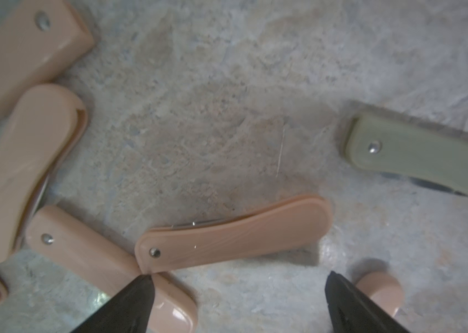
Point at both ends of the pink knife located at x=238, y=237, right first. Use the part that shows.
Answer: x=334, y=215 and x=135, y=259
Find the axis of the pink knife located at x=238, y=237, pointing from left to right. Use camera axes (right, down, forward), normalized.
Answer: x=0.97, y=-0.22, z=-0.10
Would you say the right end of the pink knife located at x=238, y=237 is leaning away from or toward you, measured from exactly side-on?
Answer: toward
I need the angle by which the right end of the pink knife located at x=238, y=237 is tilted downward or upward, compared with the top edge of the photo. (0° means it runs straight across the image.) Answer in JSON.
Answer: {"direction": "up", "degrees": 12}
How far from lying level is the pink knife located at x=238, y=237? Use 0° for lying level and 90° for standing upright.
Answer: 0 deg
